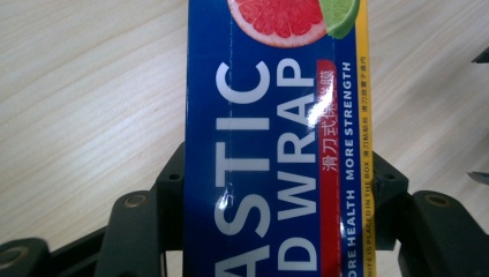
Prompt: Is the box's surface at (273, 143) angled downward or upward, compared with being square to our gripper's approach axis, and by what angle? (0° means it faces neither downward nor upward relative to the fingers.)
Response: upward by 22°

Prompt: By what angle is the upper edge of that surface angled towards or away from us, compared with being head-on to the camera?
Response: away from us by 2°

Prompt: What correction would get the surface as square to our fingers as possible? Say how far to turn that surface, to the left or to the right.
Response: turn it to the right by 2°

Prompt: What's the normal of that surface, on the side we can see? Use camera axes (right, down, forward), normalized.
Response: (-0.03, -0.06, -1.00)

